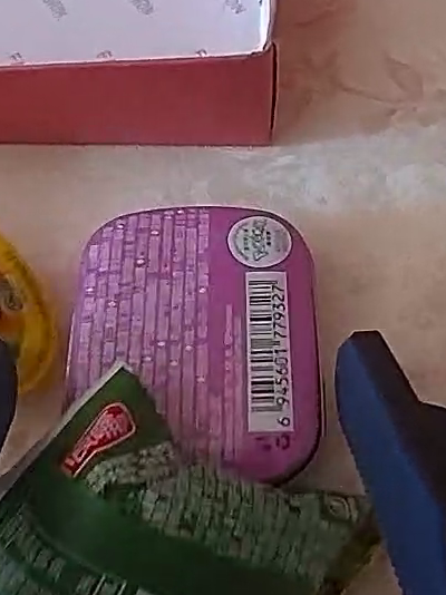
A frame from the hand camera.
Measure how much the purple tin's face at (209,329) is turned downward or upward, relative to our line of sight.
upward by 23 degrees

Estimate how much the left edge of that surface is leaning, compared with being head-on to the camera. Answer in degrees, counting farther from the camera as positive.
3

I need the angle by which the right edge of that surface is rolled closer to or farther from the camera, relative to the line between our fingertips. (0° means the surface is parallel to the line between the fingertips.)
closer to the camera by 5 degrees

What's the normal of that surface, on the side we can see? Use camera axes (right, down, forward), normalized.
(-0.02, -0.44, -0.90)

